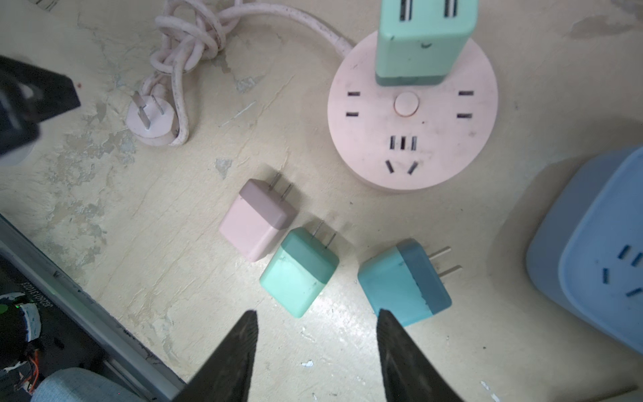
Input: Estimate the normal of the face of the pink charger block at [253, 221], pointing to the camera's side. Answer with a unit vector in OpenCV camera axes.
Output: x=-0.22, y=0.01, z=-0.98
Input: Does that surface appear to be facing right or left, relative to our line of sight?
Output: Left
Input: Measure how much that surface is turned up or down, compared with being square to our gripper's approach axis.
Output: 27 degrees up
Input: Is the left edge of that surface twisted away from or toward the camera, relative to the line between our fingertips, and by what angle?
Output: 14 degrees away
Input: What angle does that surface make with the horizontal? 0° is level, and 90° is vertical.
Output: 2 degrees
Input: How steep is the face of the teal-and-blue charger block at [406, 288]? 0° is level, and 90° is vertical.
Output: 1 degree
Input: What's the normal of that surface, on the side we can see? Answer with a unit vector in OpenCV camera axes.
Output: x=-0.21, y=-0.01, z=-0.98
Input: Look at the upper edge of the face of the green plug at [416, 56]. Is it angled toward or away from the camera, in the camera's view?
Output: Toward
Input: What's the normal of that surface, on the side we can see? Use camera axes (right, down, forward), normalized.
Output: x=-0.06, y=1.00, z=0.02
